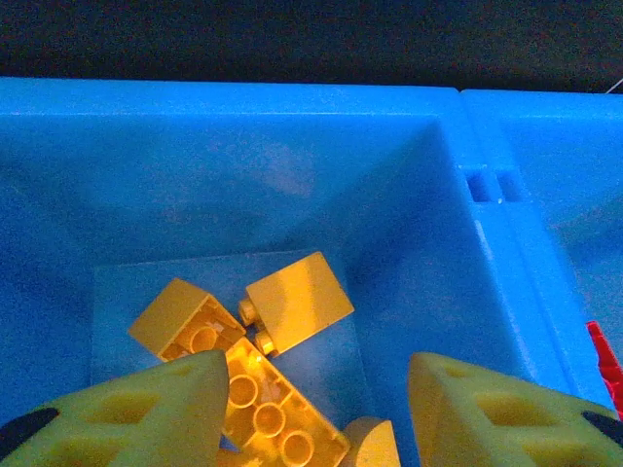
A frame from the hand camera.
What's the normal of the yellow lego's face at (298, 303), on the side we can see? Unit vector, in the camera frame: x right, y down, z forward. (0.20, -0.34, -0.92)
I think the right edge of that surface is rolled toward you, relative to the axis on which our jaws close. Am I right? No
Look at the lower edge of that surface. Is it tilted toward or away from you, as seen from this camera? Toward
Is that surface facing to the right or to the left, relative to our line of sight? Right
